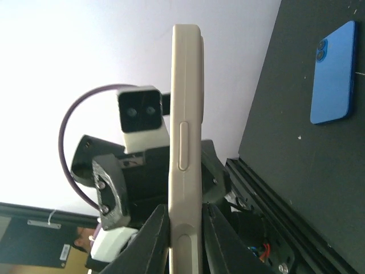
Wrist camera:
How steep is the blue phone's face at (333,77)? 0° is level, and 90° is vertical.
1°
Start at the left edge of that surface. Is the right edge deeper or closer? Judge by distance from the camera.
Closer
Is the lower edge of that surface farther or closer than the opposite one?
Closer
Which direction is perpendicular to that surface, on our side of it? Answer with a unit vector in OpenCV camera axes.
(-0.97, -0.19, -0.14)
